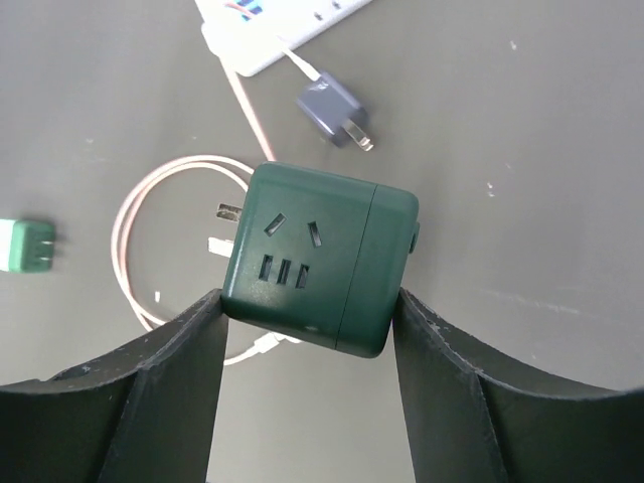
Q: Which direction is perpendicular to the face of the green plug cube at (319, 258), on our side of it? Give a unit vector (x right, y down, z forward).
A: (-0.15, -0.10, -0.98)
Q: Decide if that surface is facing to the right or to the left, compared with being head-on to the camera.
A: left
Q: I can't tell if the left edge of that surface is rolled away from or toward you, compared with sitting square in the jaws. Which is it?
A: away
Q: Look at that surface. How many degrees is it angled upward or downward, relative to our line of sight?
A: up by 4 degrees
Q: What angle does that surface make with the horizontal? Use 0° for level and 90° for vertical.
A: 9 degrees
